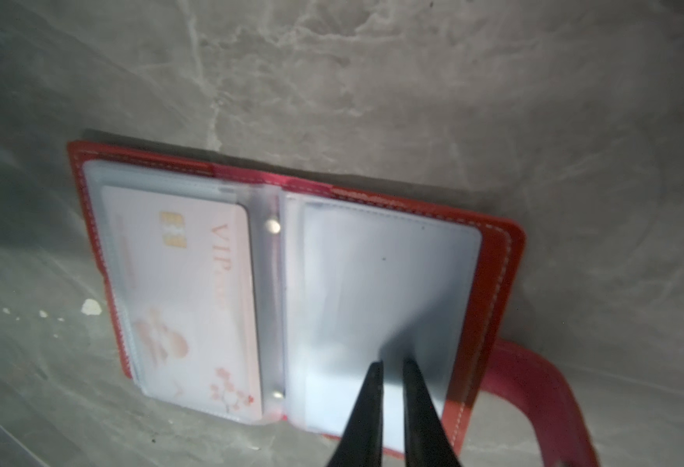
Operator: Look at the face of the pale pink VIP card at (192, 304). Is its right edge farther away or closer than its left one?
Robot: closer
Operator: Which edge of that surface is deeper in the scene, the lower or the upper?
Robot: lower
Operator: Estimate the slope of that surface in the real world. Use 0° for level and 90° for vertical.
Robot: 2°
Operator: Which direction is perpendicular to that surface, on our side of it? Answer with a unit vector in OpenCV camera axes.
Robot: x=-0.33, y=0.30, z=-0.90
